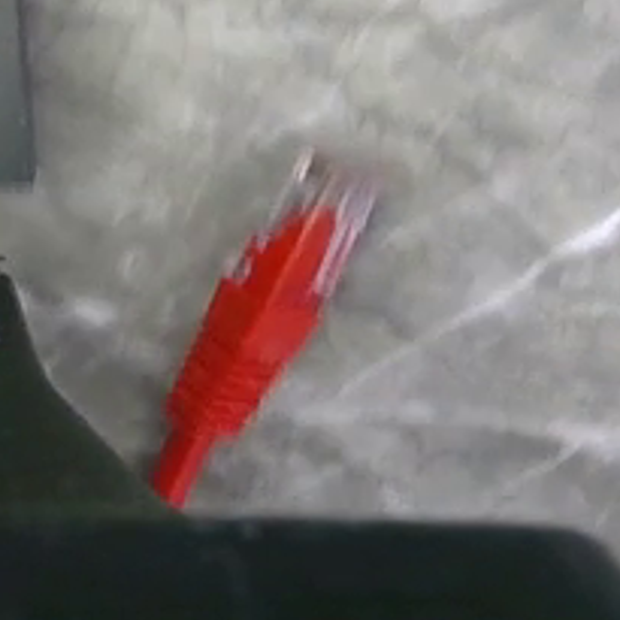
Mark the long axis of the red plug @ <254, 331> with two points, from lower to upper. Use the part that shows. <156, 492> and <352, 171>
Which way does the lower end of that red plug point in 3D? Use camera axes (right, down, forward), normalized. (-0.51, 0.83, 0.22)
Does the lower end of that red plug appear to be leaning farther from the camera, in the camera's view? Yes.
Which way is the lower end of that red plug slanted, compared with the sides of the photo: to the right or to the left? Left.
